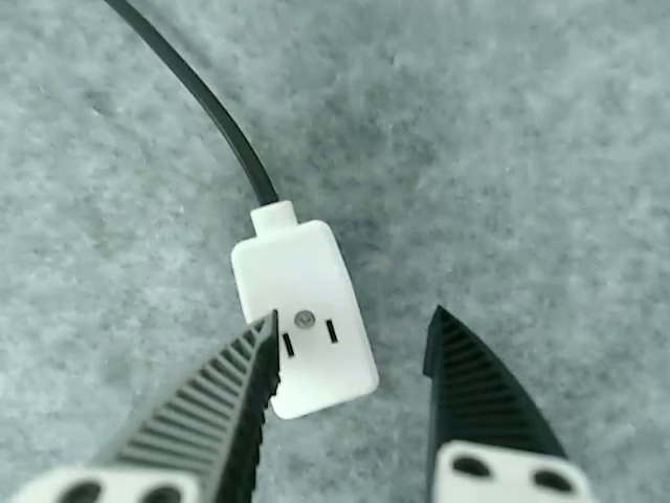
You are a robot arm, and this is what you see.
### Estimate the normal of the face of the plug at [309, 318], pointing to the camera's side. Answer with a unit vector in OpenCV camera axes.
[-0.08, -0.02, -1.00]

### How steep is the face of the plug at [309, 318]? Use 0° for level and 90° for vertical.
5 degrees

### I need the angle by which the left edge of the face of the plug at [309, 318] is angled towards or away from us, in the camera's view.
8 degrees away

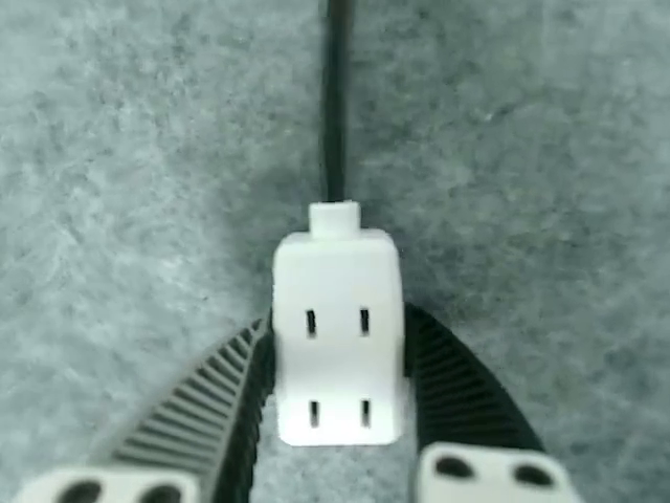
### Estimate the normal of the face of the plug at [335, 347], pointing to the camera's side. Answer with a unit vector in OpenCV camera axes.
[-0.04, 0.11, -0.99]

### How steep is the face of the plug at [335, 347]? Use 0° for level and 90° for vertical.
6 degrees

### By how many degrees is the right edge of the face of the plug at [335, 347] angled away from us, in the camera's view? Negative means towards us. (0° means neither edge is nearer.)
-2

